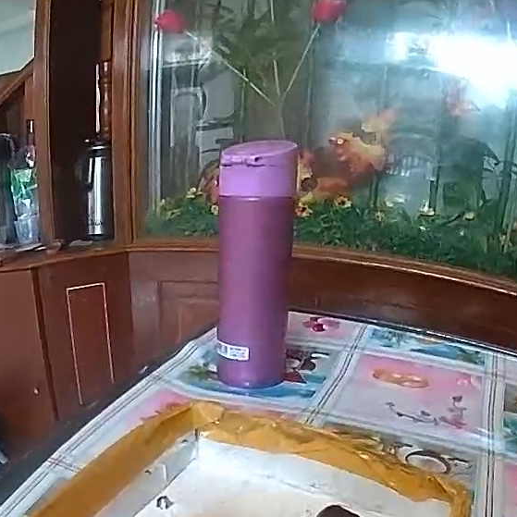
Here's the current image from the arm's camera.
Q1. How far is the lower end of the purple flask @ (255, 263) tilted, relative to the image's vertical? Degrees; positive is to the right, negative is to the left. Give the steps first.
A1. Ends: lower (247, 390); upper (265, 138)
Result: -4

